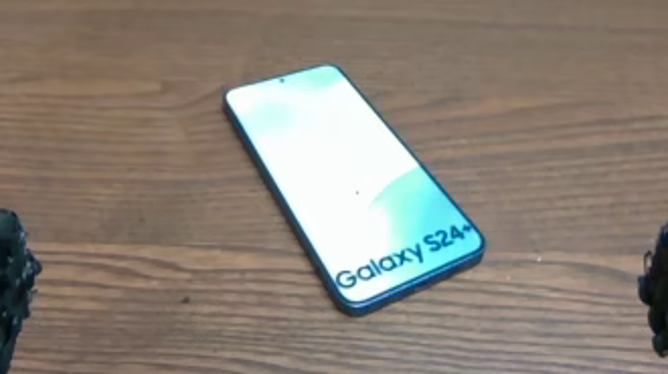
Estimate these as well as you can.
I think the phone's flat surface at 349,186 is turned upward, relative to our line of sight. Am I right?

yes

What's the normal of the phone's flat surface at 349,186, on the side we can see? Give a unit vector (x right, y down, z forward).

(0.04, -0.68, -0.73)

